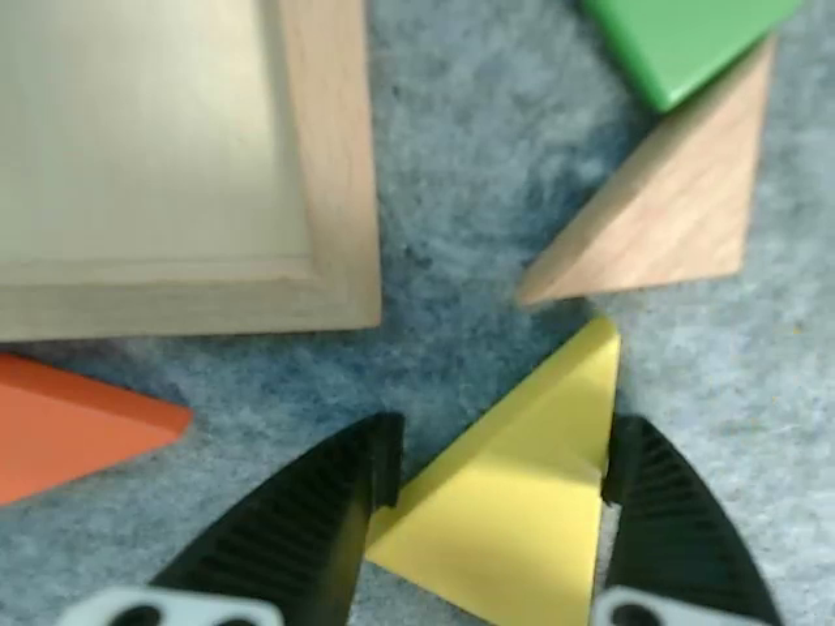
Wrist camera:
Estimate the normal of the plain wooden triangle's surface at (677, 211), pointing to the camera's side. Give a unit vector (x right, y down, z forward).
(0.03, 0.52, -0.85)
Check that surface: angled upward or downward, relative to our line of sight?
down
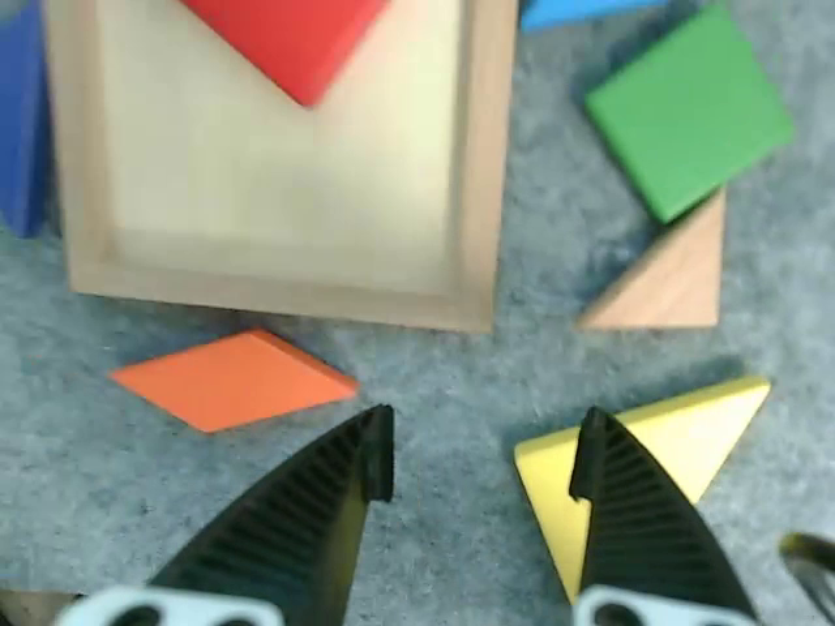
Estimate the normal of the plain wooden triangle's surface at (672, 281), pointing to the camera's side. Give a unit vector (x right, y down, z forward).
(-0.15, 0.25, -0.96)
